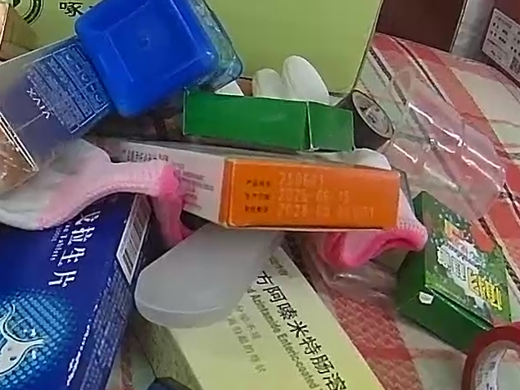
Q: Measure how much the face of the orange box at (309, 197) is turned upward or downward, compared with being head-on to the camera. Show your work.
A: Normal (right, down, forward): [0.49, 0.04, -0.87]
Result: 3 deg downward.
